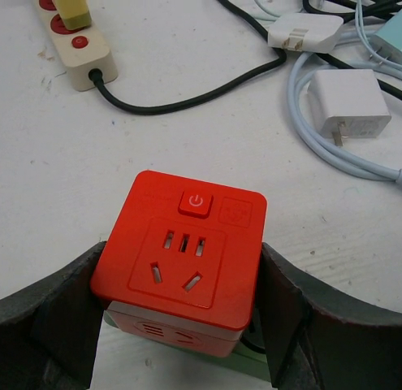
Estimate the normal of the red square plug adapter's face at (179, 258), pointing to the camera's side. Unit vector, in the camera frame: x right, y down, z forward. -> x=0.01, y=-0.48, z=-0.88
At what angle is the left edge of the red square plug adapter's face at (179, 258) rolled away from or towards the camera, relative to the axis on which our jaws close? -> 0 degrees
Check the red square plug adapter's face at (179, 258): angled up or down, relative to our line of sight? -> up
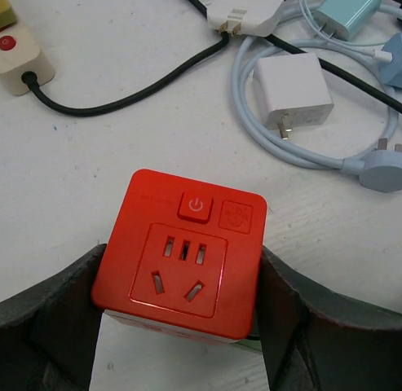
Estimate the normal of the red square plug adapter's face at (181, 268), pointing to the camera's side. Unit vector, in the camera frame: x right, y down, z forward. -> x=0.05, y=-0.39, z=-0.92
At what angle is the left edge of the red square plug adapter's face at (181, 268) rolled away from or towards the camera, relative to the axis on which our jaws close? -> towards by 2 degrees
